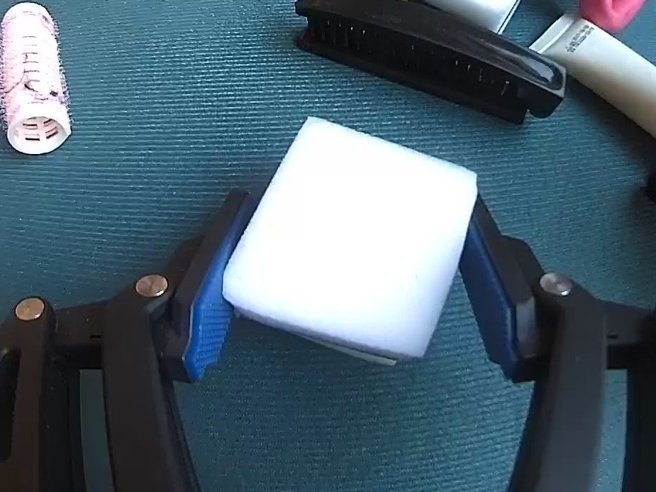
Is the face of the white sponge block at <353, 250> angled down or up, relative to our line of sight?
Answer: Up
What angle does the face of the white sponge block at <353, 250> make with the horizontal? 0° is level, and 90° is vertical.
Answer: 4°
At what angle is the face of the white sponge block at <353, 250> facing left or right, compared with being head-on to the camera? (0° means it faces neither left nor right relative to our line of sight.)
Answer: Right by 5°
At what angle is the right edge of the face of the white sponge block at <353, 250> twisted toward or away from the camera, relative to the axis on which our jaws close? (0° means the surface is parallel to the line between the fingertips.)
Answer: Away from the camera by 4°
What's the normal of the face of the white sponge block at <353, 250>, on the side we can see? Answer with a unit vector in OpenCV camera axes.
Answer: [0.04, -0.30, -0.95]
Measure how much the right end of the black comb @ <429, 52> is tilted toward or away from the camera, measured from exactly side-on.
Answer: Toward the camera by 5°
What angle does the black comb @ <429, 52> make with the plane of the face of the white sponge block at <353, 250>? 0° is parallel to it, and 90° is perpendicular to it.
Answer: 2°
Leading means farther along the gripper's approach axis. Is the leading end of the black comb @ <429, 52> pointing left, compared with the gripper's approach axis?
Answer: Yes
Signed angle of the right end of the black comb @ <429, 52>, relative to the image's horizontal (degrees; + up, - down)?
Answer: -20
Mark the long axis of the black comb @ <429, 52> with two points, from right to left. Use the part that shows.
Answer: <561, 103> and <294, 6>
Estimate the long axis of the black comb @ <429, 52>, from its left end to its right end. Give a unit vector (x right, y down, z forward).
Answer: [0.90, 0.41, -0.13]
